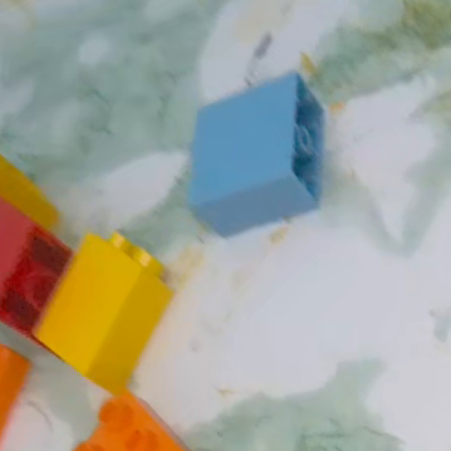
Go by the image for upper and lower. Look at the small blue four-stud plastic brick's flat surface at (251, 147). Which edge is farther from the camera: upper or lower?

The upper edge

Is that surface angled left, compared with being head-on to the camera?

Yes

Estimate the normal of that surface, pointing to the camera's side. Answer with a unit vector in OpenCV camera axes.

(-0.58, -0.54, -0.61)

